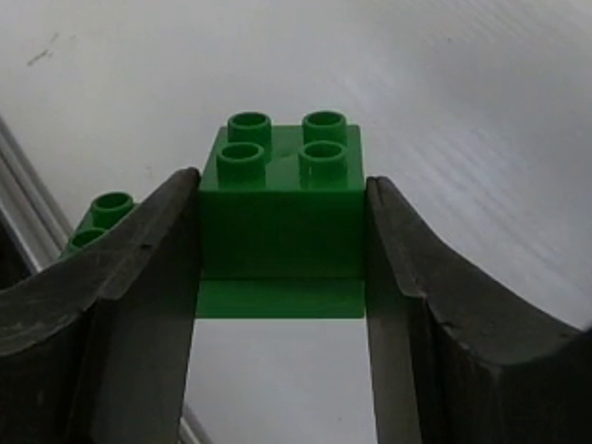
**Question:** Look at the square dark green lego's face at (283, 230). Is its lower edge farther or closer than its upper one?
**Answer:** farther

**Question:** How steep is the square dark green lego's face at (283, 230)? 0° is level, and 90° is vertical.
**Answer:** 38°

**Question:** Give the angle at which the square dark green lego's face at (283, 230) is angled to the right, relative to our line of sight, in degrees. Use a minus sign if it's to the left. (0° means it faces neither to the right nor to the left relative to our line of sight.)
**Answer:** -4

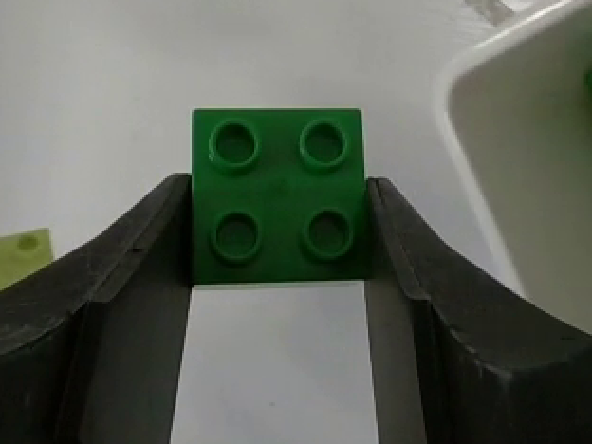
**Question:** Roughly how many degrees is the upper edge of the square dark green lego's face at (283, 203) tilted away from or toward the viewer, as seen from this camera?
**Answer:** away from the viewer by 7°

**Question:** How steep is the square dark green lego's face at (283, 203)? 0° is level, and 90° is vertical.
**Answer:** 52°

